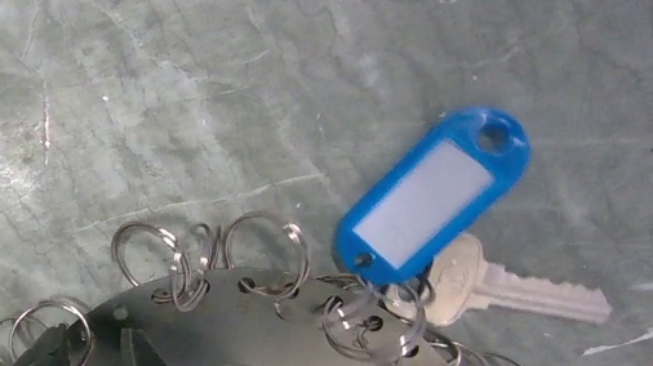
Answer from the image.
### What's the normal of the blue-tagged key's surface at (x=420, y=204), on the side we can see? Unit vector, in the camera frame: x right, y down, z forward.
x=0.18, y=0.01, z=-0.98

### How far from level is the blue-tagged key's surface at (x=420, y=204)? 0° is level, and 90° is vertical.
4°.

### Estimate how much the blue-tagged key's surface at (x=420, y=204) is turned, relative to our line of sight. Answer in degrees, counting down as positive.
3

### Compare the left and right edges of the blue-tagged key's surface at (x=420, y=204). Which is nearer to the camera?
Left.

